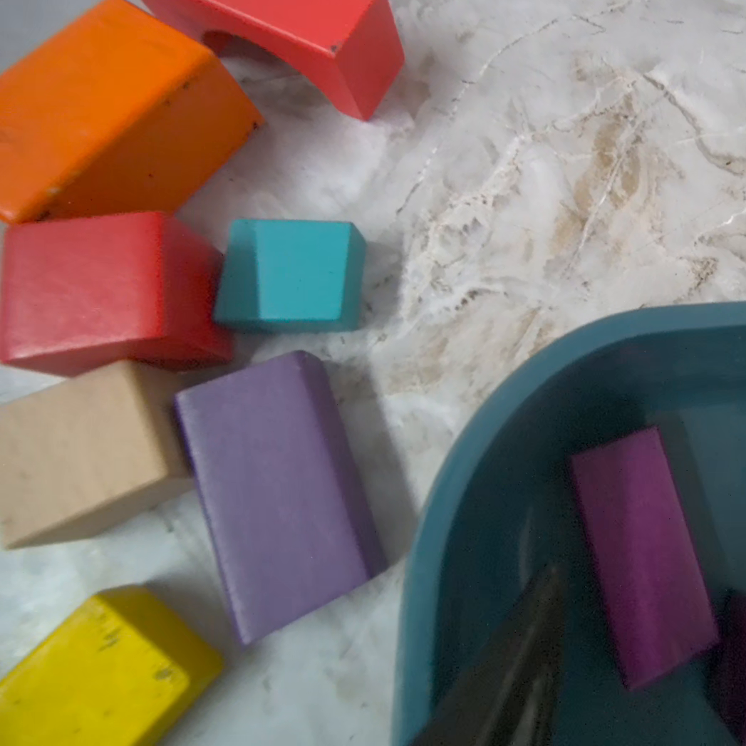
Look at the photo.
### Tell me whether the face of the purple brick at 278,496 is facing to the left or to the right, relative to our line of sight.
to the left

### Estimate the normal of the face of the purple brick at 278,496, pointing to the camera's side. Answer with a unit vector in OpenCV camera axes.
(-0.31, -0.19, -0.93)

